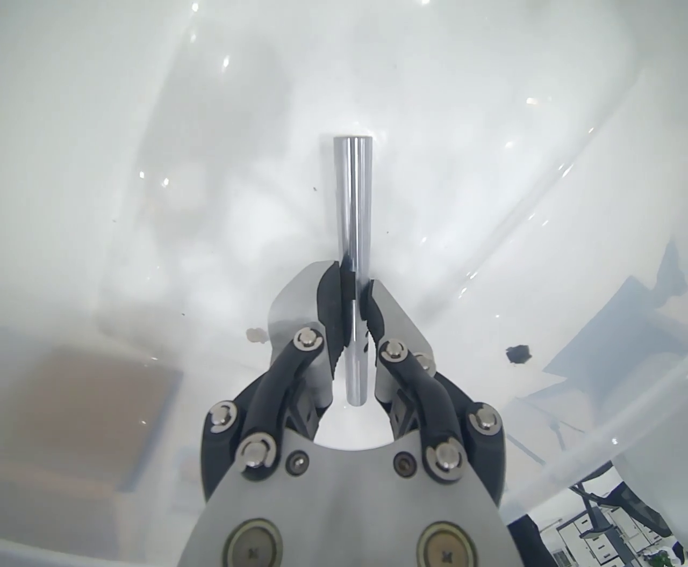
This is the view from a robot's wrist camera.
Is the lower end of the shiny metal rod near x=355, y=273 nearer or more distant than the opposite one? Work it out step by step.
Ends: lower x=356, y=405; upper x=355, y=136
Axis, upper to lower (right, down, forward): (0.02, 0.91, 0.42)
Result: More distant.
